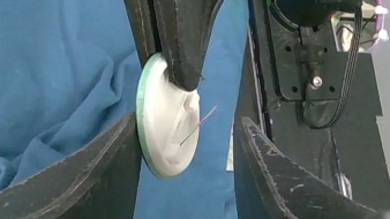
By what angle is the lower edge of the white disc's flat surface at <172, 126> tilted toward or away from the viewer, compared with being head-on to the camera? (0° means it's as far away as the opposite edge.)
0 deg.
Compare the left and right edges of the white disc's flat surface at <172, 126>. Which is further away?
Right.
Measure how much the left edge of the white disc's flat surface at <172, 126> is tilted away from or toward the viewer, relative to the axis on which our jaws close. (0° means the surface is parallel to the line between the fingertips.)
Toward by 65 deg.
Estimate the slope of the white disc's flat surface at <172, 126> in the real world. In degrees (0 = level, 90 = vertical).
48 deg.
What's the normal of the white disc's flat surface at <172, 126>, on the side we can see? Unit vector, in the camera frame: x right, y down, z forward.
[0.89, -0.02, -0.45]
